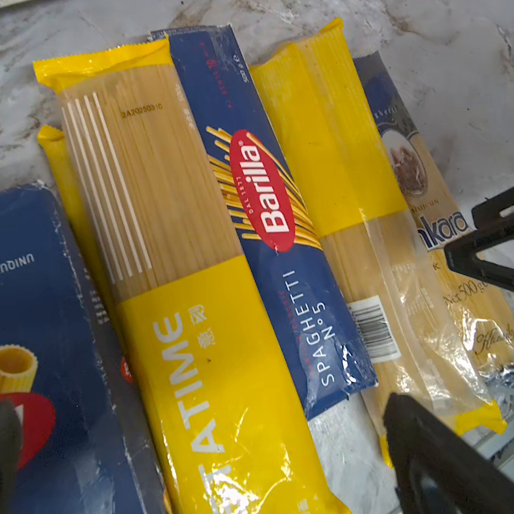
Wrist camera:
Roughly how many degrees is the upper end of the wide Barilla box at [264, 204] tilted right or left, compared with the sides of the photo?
22 deg left
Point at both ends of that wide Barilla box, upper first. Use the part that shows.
[189, 13] and [343, 406]
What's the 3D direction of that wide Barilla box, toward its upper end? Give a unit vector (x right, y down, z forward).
[-0.37, -0.93, 0.04]
